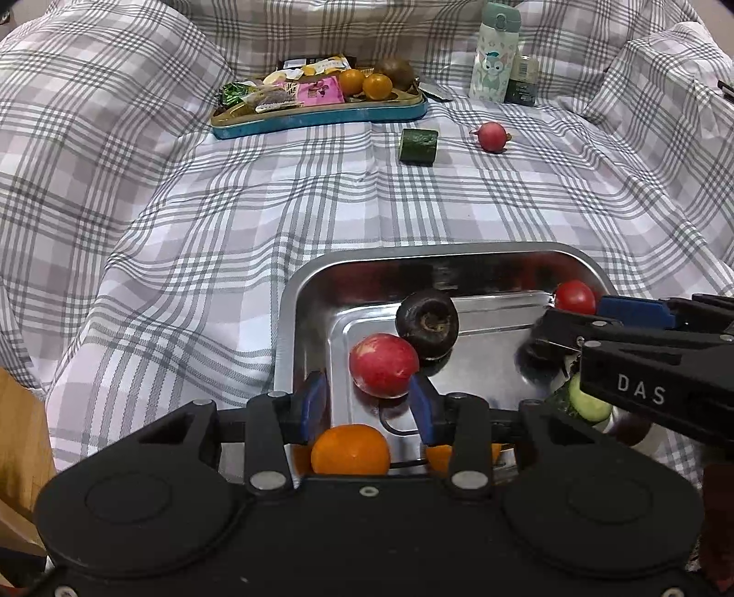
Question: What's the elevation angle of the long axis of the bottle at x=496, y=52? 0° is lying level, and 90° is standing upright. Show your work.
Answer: Ends: lower x=485, y=101; upper x=506, y=4
Axis, upper to lower (right, down, forward): (0.00, 0.49, 0.87)
Up: (-0.02, -0.60, -0.80)
Result: 82 deg

